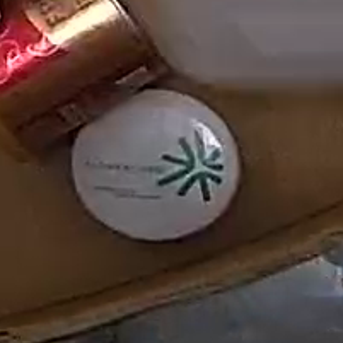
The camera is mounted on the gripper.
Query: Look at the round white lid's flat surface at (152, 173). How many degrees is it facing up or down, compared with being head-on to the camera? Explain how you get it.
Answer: Normal (right, down, forward): [-0.12, 0.05, -0.99]
Result: Down by 3 degrees.
